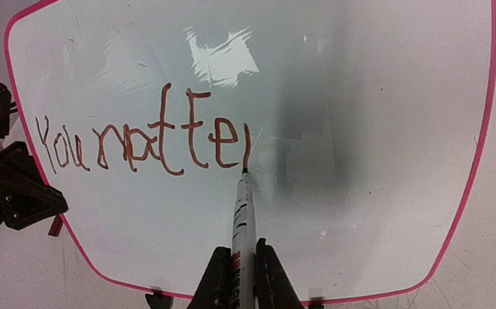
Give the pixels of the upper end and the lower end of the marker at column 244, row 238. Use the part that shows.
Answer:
column 243, row 168 and column 245, row 308
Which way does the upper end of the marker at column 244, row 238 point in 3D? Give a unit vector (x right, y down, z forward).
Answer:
x=-0.02, y=-0.28, z=0.96
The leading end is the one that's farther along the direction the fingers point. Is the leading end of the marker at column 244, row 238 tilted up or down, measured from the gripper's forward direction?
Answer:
down
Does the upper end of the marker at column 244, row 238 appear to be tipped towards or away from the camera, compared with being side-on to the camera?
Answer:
away
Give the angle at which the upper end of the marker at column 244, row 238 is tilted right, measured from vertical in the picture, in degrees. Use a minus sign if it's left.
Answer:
-1
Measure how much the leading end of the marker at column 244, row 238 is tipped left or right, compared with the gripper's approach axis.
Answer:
0 degrees
